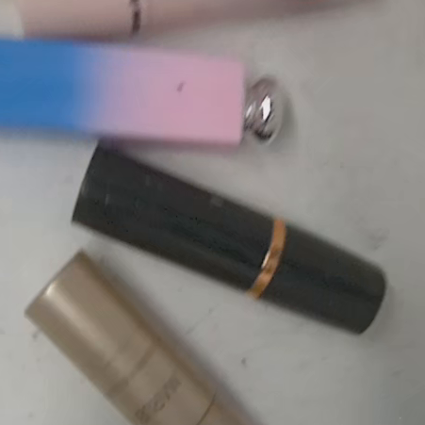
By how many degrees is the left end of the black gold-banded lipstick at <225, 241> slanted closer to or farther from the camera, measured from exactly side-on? 15° closer
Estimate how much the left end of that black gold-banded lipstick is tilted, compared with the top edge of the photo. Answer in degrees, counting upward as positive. 23
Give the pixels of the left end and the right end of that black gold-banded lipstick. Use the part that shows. <82, 180> and <381, 307>
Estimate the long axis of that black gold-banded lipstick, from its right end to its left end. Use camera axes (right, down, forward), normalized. [-0.91, -0.37, -0.21]
